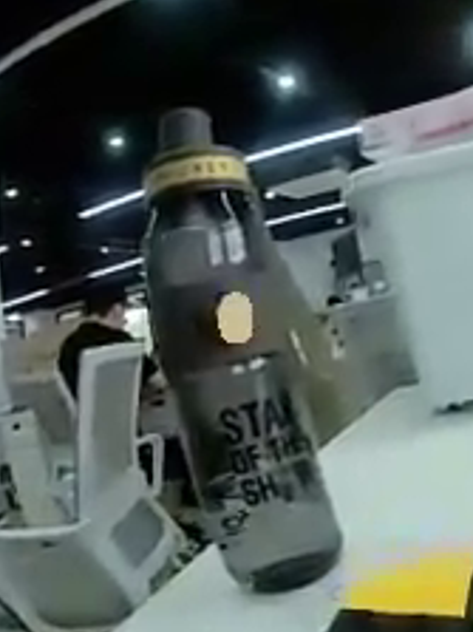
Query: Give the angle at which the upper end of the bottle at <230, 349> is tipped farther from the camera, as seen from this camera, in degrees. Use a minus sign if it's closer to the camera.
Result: 5
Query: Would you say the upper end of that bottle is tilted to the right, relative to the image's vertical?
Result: no
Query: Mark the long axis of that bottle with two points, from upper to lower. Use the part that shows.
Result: <192, 107> and <311, 581>
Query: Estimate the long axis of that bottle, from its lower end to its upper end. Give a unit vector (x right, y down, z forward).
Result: (-0.23, -0.97, 0.12)
